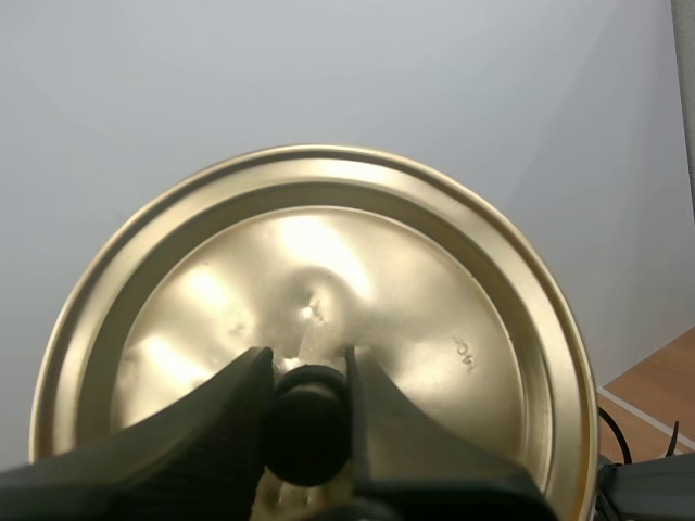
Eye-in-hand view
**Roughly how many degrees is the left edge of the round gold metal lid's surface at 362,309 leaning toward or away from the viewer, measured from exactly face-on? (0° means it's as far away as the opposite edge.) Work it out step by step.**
Normal (right, down, forward): x=-0.05, y=-0.17, z=-0.98
Result: 1 degree away from the viewer

